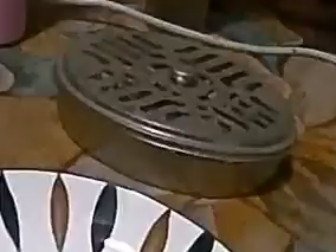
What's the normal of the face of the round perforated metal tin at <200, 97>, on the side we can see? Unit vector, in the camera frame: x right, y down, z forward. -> x=0.23, y=-0.84, z=-0.49
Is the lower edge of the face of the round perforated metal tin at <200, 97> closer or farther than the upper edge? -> closer
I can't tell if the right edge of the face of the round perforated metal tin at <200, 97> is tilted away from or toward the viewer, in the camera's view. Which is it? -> away from the viewer
